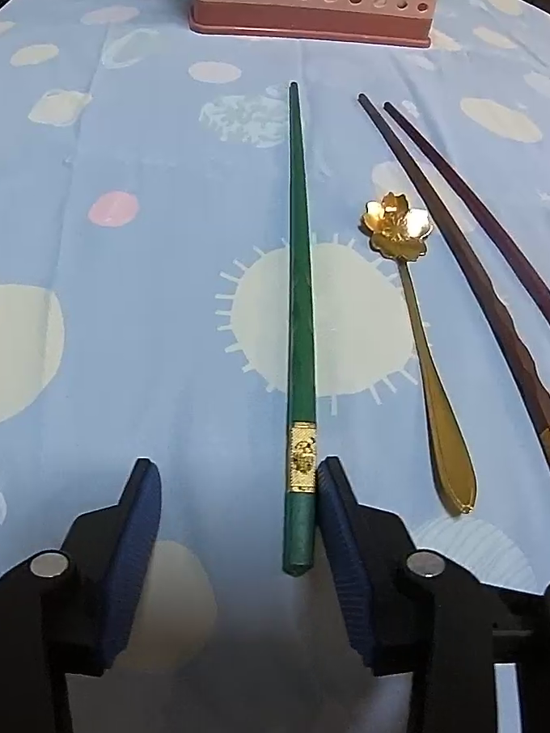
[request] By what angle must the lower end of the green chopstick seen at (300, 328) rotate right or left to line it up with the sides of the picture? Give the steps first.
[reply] Ends: lower (297, 575); upper (292, 82)
Result: turn it 1 degree left
